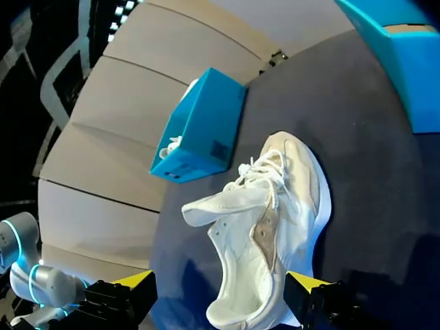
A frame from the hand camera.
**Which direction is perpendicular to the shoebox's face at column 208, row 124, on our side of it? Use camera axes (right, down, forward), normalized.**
(0.54, -0.18, -0.82)

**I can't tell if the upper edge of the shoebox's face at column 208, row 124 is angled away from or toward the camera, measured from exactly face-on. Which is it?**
away from the camera

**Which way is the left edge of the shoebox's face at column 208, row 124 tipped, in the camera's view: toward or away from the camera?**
toward the camera

